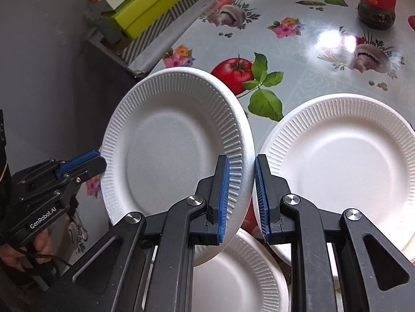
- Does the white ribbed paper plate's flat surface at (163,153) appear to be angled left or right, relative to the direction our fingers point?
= Left.
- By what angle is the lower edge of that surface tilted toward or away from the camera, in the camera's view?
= 10 degrees toward.
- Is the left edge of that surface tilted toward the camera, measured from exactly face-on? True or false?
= False.
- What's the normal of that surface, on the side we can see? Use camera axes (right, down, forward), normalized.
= x=-0.49, y=-0.10, z=-0.86
